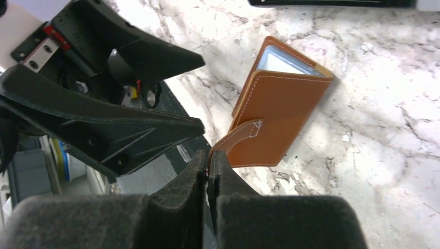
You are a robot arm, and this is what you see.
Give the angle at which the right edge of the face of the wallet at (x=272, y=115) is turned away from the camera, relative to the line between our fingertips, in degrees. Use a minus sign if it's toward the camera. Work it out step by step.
Normal (right, down, forward): x=0.31, y=0.66, z=-0.69
Line between the fingertips: x=1.00, y=-0.01, z=0.00
Result: 18

